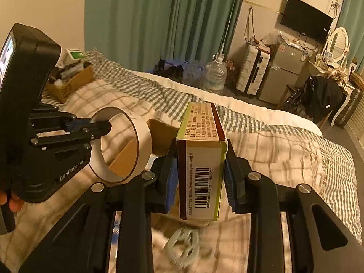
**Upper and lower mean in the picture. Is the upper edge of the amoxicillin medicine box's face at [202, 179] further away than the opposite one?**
no

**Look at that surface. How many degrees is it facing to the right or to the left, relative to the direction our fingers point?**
0°

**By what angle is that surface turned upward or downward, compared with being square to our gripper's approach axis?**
7° upward

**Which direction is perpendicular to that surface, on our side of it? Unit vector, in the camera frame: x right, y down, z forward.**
x=-0.11, y=0.34, z=-0.93

